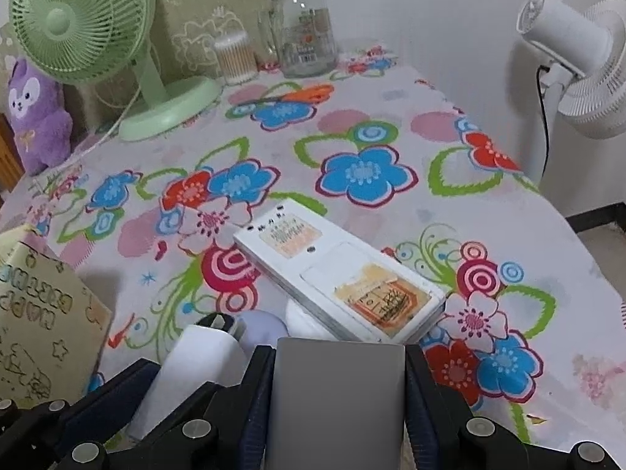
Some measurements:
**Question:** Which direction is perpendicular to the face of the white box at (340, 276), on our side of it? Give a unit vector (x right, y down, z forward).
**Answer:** x=-0.22, y=-0.72, z=-0.65

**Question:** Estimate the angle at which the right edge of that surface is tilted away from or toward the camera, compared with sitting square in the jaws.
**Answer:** 10° toward the camera.

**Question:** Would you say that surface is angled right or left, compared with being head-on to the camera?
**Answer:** Left.

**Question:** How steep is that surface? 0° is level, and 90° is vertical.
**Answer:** 2°.

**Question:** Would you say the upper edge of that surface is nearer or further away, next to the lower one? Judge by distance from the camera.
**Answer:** Further away.

